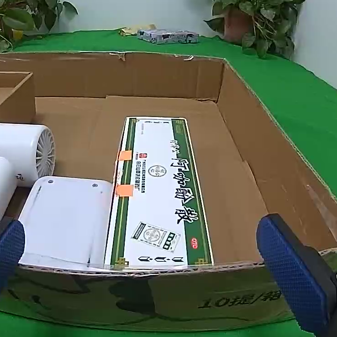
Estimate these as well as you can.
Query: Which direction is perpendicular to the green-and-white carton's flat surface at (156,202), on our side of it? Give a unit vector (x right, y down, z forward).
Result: x=0.08, y=-0.78, z=-0.63
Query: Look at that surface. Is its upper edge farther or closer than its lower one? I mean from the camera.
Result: Farther
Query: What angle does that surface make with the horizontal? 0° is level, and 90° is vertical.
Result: 3°
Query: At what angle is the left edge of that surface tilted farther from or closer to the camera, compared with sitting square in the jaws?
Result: 1° closer
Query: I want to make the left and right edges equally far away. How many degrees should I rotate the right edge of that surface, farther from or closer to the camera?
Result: Turn it 5° closer to the camera
